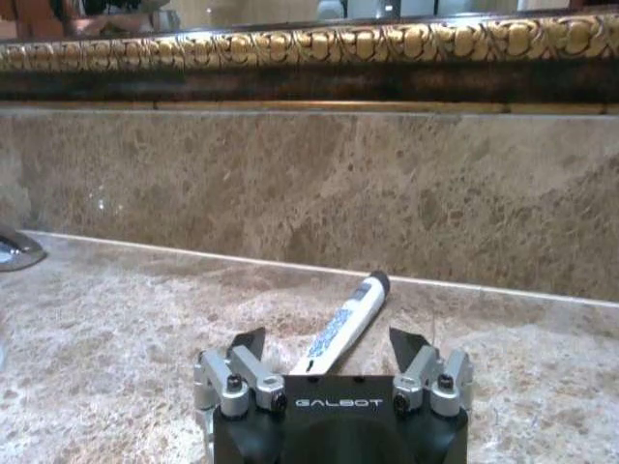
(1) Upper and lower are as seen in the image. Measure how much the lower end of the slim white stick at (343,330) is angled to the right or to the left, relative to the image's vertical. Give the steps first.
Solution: Ends: lower (297,384); upper (387,276)
Result: Left by 40°
